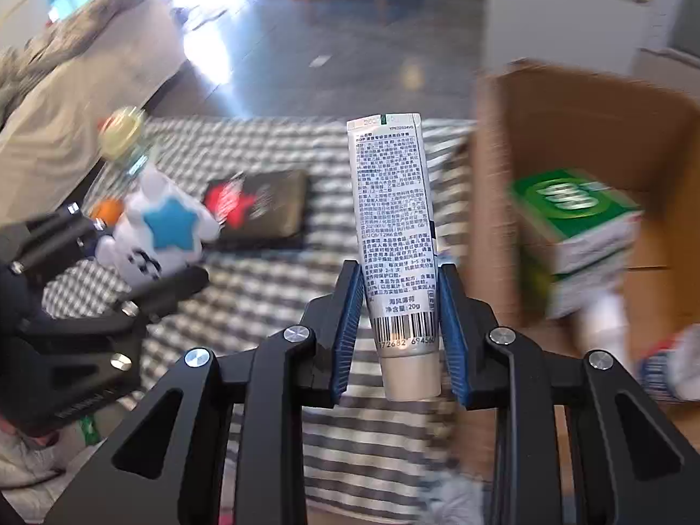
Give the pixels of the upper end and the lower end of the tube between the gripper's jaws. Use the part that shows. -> <379, 114> and <417, 400>
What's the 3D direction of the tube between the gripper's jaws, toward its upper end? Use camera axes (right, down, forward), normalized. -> x=-0.09, y=-0.99, z=0.13
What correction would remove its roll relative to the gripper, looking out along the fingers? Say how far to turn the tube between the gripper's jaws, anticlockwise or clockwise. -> Turn it 9° clockwise.
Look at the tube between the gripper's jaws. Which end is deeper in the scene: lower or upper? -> Upper.
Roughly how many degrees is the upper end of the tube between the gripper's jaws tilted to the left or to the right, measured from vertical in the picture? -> 7° left.
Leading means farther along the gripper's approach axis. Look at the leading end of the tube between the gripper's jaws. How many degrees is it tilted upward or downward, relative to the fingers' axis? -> 55° up.
